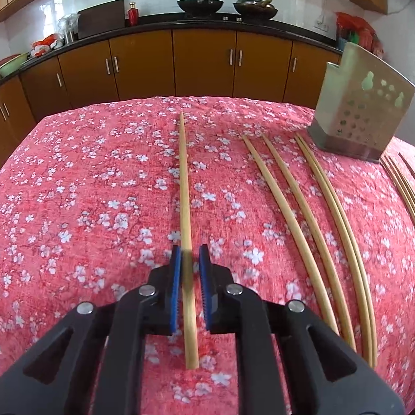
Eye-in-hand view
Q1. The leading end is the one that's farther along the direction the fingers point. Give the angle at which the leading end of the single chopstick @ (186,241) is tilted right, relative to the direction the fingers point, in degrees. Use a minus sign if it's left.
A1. -3

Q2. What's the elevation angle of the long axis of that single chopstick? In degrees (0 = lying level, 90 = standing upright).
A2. 0 degrees

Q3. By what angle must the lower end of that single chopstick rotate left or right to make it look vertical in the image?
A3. turn it left by 2 degrees

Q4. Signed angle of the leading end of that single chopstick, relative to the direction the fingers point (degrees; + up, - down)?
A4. 36

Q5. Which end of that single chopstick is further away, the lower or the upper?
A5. upper

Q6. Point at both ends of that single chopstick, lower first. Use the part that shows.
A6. (192,369) and (181,112)

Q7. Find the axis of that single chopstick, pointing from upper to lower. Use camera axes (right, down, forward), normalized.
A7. (0.10, 0.80, -0.60)

